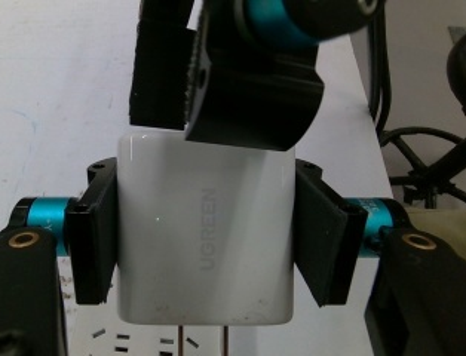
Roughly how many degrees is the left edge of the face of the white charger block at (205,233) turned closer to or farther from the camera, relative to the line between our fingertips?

1 degree closer to the camera.

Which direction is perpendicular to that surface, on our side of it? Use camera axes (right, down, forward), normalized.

x=0.21, y=0.01, z=-0.98

